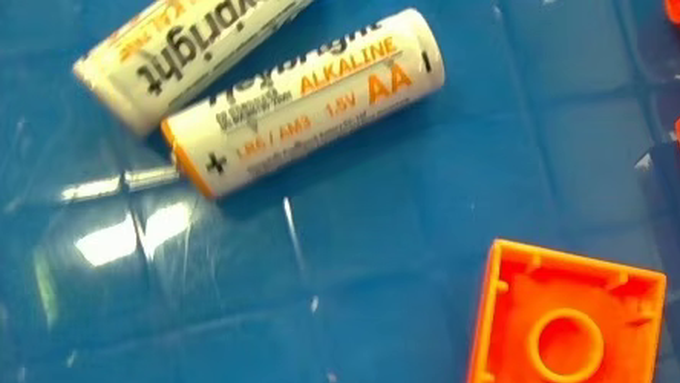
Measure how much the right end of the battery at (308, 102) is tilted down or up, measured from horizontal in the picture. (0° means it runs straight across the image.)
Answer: 27 degrees up
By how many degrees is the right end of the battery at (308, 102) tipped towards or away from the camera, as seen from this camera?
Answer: 5 degrees away
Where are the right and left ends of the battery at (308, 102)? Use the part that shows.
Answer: (435, 38) and (179, 167)
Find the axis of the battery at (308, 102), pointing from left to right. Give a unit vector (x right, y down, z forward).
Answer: (0.88, -0.48, 0.07)
